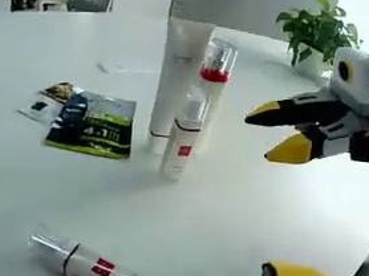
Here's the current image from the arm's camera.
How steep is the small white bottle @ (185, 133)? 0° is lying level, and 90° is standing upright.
86 degrees.
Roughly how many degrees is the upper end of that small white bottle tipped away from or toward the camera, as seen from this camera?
28 degrees toward.
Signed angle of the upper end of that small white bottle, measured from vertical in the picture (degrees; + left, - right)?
-19
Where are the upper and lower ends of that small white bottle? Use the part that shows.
(201, 87) and (169, 178)
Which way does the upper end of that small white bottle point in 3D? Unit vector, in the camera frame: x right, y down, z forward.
x=0.30, y=-0.83, z=-0.48
